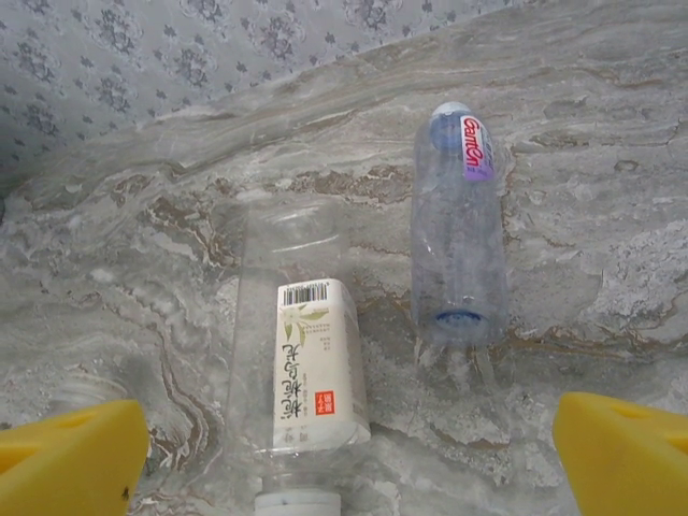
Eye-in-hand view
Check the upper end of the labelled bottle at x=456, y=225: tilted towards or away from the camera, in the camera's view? away
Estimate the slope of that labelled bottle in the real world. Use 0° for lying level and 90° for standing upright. 5 degrees
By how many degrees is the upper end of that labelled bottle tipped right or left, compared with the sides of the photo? 3 degrees left
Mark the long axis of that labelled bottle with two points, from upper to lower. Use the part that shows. x=450, y=102 and x=462, y=345
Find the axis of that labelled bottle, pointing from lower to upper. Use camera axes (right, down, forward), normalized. (0.10, -0.86, 0.50)
